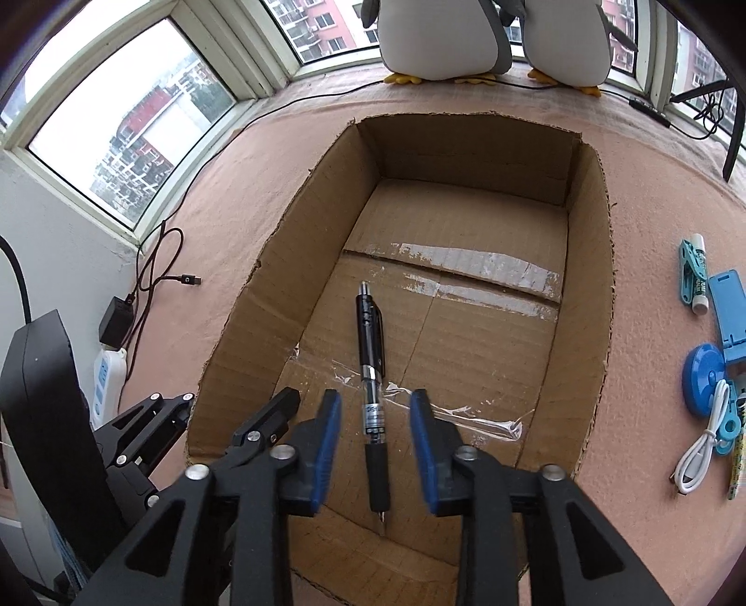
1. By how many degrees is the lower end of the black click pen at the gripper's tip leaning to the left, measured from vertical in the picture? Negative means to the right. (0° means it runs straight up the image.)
-3
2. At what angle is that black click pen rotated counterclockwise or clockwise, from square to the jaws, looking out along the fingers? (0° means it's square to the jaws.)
4° CCW
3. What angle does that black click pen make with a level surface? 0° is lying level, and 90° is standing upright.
0°
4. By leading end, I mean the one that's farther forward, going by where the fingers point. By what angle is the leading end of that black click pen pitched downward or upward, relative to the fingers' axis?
53° up
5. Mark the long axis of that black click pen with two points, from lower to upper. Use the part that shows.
(380,523) and (367,281)
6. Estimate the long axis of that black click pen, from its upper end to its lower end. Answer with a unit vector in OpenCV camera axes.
[0.05, 0.90, -0.44]
